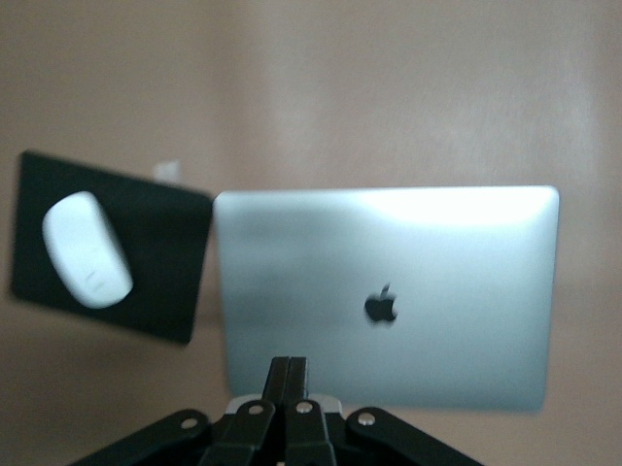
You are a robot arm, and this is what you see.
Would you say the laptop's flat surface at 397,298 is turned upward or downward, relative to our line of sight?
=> downward
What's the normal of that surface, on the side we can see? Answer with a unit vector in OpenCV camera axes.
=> (-0.11, 0.15, -0.98)
